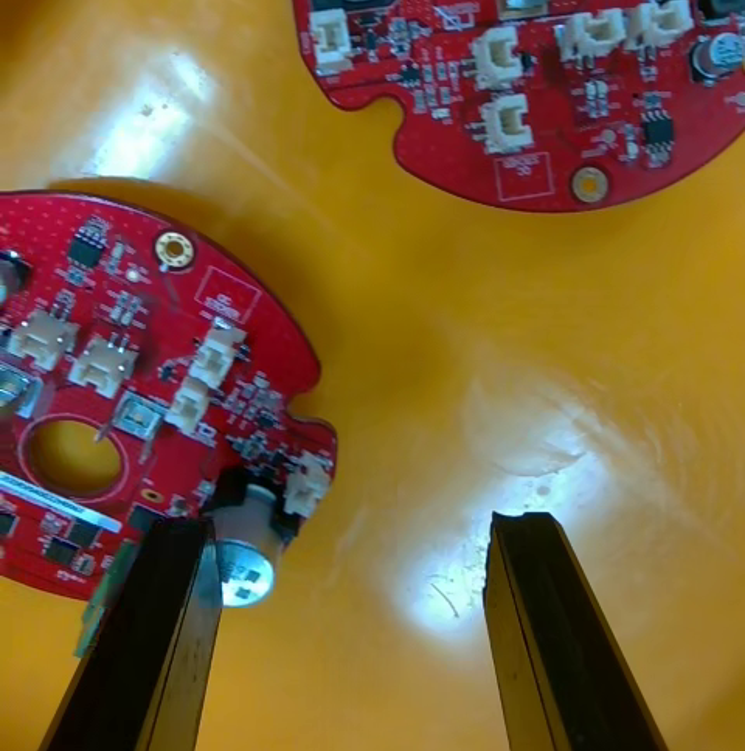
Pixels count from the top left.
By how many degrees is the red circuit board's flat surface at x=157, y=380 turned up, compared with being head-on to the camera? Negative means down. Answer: -34
